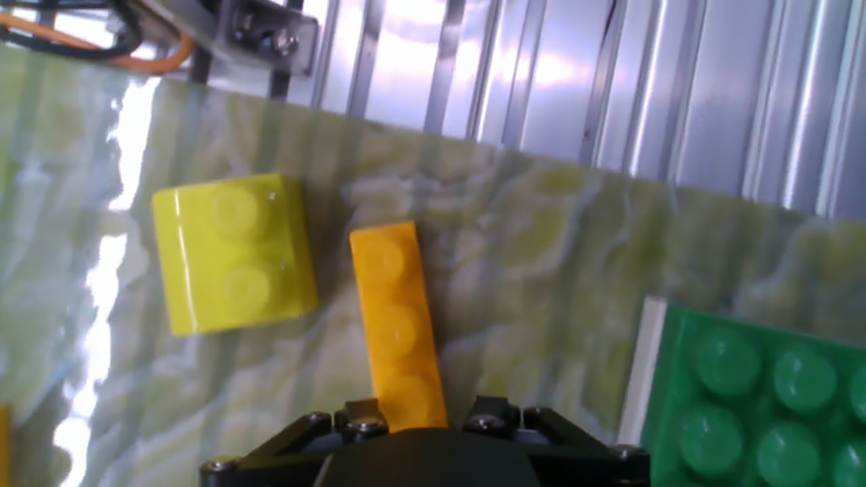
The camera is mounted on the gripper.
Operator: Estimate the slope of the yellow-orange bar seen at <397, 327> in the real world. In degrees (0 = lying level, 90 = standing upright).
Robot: 1°
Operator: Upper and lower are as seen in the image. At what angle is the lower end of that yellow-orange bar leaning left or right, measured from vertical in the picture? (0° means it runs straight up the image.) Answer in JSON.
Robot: {"direction": "right", "degrees": 11}
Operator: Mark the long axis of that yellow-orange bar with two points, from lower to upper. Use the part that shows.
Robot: <417, 433> and <378, 226>
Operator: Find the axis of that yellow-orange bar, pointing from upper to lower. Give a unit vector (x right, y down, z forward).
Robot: [0.19, 0.98, 0.00]
